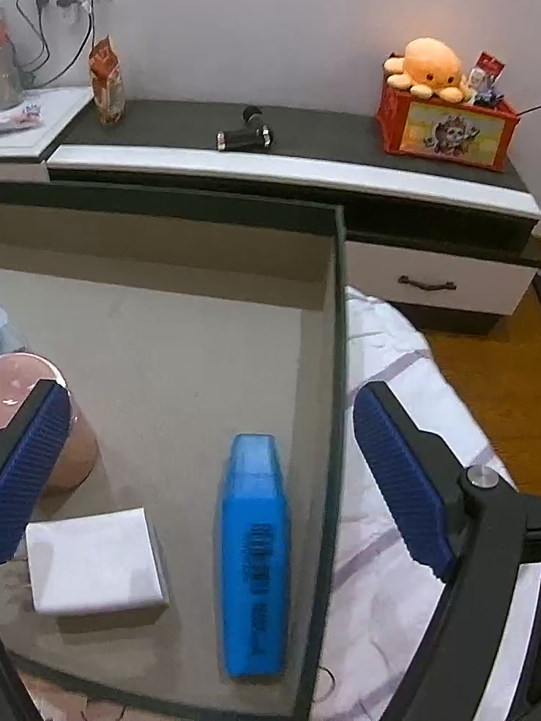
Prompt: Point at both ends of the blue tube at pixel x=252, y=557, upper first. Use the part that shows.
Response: x=249, y=434 and x=253, y=677

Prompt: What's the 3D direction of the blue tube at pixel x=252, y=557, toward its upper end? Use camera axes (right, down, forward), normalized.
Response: x=-0.07, y=-0.87, z=0.49

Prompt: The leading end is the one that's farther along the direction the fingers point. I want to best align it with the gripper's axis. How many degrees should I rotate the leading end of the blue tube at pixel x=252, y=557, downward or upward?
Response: turn it 34° down

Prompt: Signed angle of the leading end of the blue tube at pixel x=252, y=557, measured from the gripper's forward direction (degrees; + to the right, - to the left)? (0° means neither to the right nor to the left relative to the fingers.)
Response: 1

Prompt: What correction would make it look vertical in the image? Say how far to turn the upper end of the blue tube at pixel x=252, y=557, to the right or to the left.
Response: turn it 1° right

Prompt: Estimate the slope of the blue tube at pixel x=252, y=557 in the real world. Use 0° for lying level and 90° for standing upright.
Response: 4°

